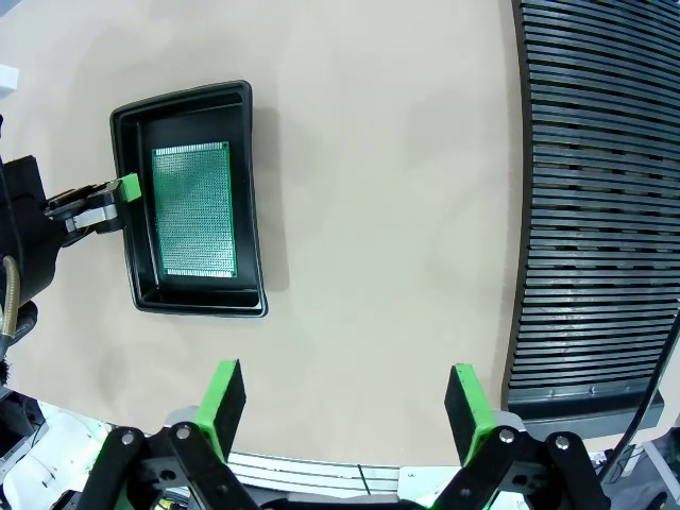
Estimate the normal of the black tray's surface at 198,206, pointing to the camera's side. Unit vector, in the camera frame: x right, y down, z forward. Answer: x=-0.13, y=0.26, z=-0.96
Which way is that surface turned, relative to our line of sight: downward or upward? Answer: Down.
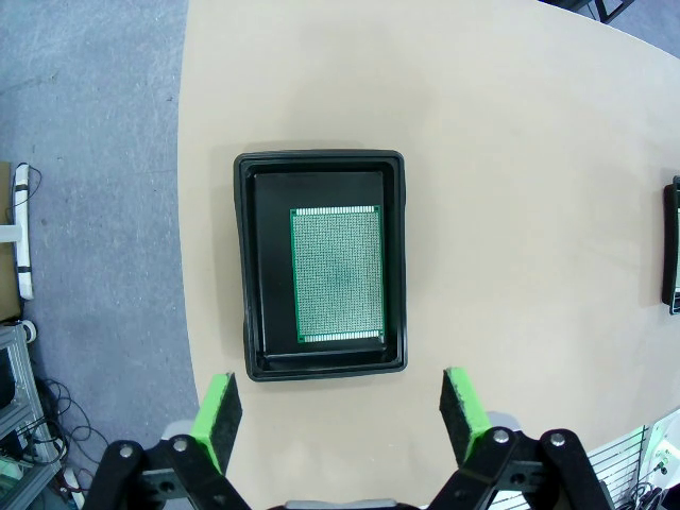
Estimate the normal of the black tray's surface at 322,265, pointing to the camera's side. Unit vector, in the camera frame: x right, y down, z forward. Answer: x=0.12, y=0.08, z=-0.99
